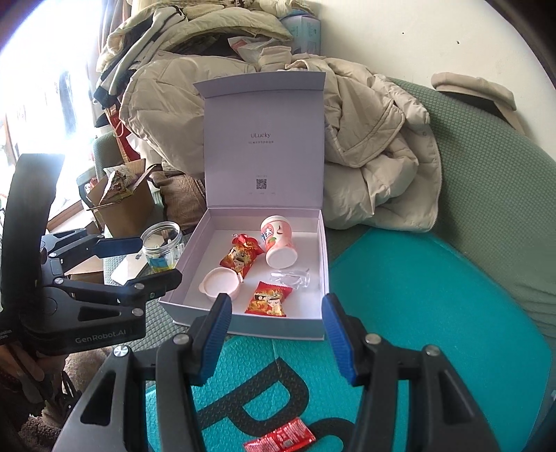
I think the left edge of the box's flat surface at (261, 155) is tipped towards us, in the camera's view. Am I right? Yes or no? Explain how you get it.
Normal (right, down, forward): [-0.10, 0.29, -0.95]
Result: No
